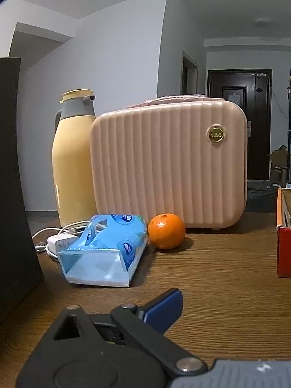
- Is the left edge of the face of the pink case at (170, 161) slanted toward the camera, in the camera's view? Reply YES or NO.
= NO
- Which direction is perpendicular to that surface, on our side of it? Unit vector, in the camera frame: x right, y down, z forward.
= [-0.38, 0.24, -0.89]
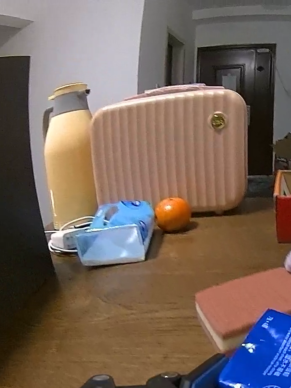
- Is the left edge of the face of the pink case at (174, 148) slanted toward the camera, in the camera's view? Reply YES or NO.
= NO
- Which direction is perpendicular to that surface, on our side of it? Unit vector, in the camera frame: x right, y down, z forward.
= [-0.30, 0.23, -0.93]
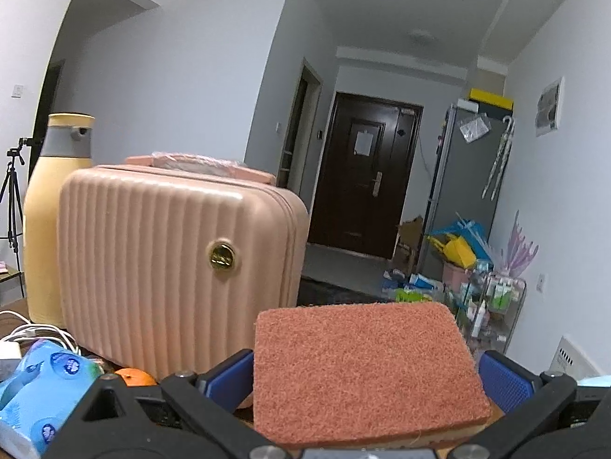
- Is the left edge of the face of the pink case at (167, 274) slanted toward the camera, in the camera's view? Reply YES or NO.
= NO
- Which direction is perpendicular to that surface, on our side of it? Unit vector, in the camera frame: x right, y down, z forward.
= [-0.23, 0.12, -0.97]
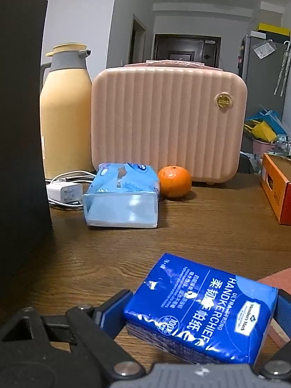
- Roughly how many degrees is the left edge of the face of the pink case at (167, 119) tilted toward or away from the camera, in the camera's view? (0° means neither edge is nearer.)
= Away by 5 degrees
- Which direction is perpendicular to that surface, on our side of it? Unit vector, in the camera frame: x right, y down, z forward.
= [-0.15, 0.37, -0.92]
